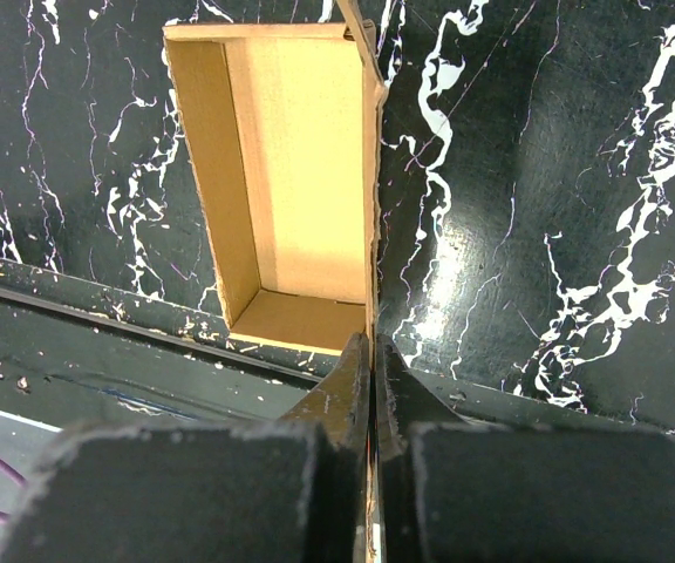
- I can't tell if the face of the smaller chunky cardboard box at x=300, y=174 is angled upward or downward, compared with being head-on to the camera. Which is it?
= down
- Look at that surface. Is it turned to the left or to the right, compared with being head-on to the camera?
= left
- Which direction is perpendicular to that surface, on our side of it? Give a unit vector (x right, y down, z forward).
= [-0.20, 0.49, -0.85]
